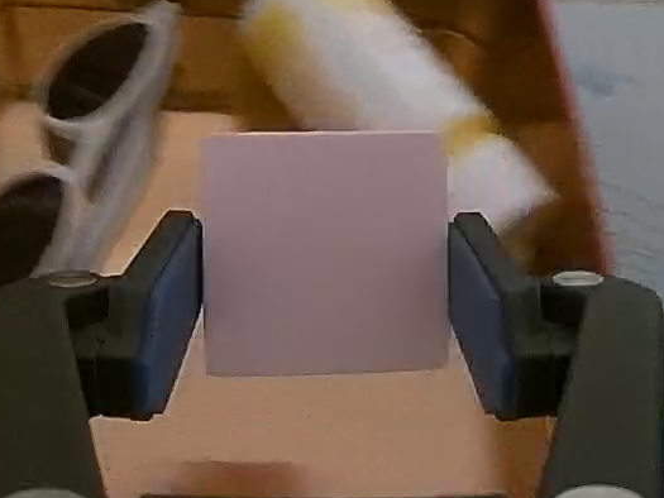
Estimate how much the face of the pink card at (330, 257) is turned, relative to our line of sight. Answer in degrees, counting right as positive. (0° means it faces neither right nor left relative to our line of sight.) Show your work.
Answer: Normal (right, down, forward): x=-0.01, y=0.05, z=-1.00
Result: 0
